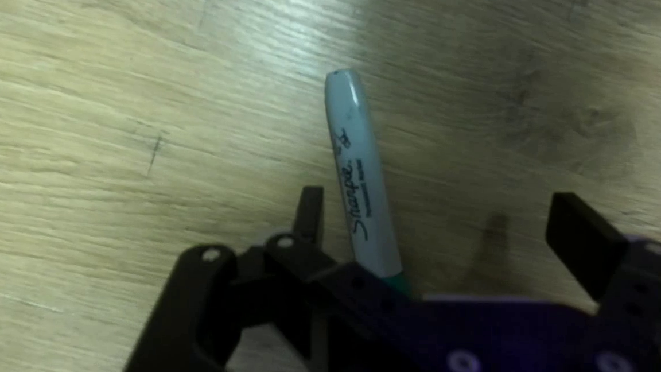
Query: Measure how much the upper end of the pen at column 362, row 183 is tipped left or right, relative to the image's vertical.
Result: 12 degrees left
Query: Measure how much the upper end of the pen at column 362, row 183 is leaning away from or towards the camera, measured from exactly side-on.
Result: 6 degrees towards the camera
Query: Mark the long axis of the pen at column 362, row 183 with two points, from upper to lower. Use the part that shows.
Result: column 338, row 70 and column 386, row 299
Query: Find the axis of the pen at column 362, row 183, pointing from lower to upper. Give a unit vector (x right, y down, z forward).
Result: [-0.21, -0.97, -0.09]
